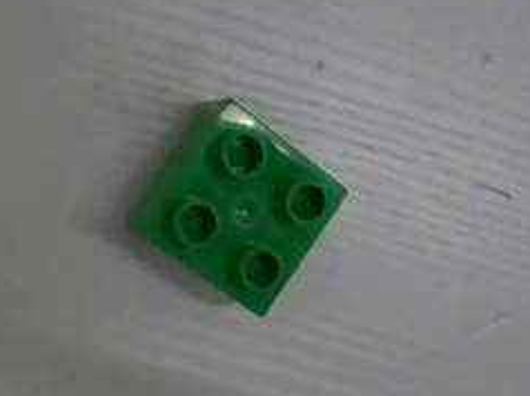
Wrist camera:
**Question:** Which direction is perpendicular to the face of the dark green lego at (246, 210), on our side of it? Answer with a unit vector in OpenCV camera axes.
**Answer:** [0.31, 0.07, -0.95]

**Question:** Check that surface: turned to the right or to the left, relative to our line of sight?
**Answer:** to the right

